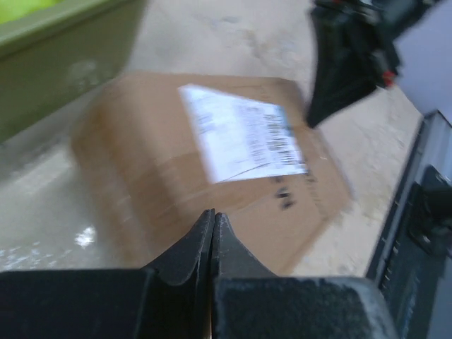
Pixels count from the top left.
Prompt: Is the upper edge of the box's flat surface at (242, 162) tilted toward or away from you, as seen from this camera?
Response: Away

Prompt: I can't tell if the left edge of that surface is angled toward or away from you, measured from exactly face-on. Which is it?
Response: Toward

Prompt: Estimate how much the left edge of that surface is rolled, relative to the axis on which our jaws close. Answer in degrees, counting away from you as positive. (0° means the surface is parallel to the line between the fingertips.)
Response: -40

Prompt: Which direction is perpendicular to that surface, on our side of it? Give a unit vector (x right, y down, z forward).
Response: (0.64, -0.35, -0.69)

